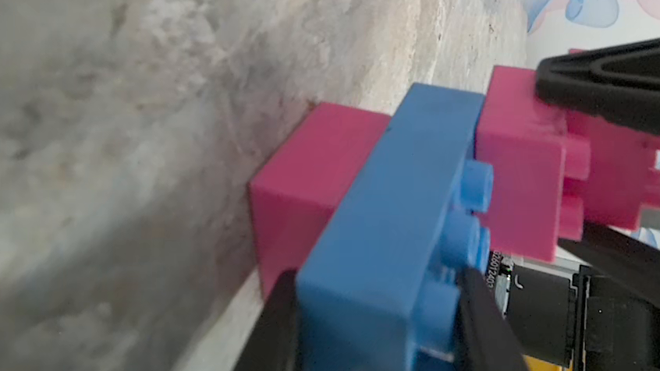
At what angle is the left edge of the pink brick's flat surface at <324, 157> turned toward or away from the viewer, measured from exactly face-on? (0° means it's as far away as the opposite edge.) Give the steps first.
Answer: Normal (right, down, forward): [-0.06, -0.76, -0.65]
Result: Away from the viewer by 6 deg
